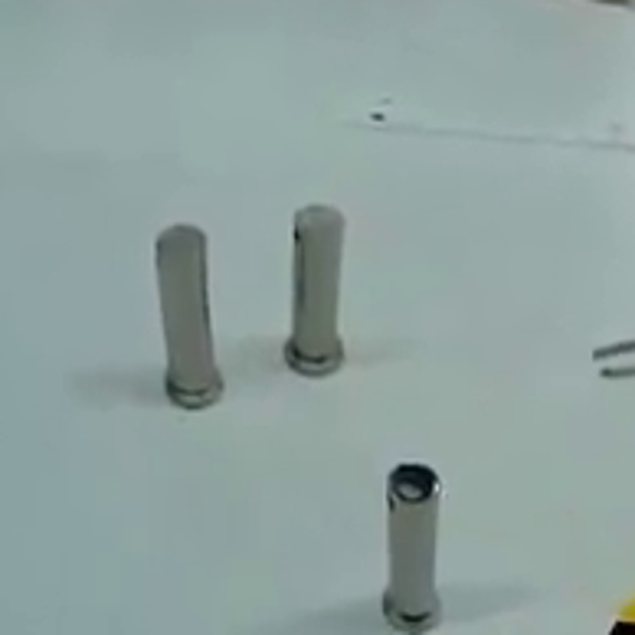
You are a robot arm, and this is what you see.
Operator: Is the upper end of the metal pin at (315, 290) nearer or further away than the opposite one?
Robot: nearer
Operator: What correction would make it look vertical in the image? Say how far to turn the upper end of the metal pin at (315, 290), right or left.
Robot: turn it left by 2°
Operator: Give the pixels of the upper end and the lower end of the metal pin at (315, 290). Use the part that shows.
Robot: (320, 206) and (315, 375)
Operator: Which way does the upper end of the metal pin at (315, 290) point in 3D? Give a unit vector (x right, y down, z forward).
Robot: x=0.02, y=-0.79, z=-0.61
